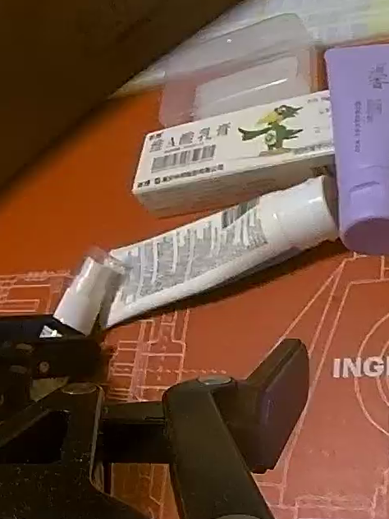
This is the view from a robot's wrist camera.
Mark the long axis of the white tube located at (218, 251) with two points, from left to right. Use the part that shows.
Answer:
(96, 304) and (341, 199)
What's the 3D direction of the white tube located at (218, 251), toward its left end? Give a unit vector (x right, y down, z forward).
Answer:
[-0.75, 0.32, 0.57]
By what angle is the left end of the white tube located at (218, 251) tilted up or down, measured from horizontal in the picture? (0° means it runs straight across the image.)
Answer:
23° down
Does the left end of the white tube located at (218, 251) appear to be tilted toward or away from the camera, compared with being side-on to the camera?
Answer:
away
